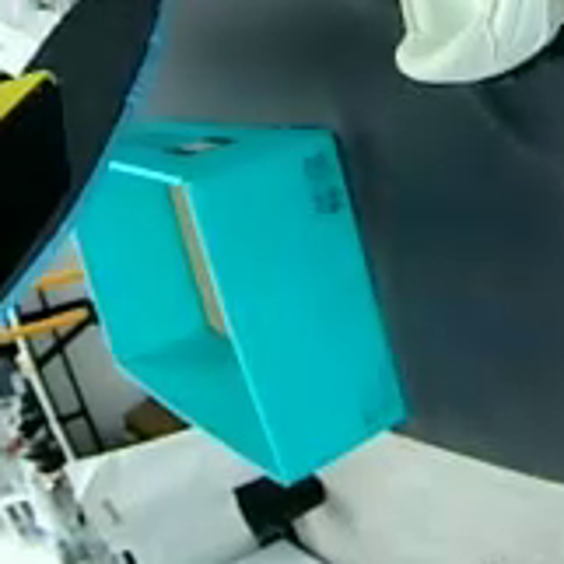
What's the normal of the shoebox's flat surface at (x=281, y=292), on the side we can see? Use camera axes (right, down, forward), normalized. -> x=0.57, y=0.16, z=-0.80
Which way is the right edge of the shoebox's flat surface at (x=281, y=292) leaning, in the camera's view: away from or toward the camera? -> Away
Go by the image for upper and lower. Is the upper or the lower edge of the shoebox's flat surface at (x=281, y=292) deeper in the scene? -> Lower
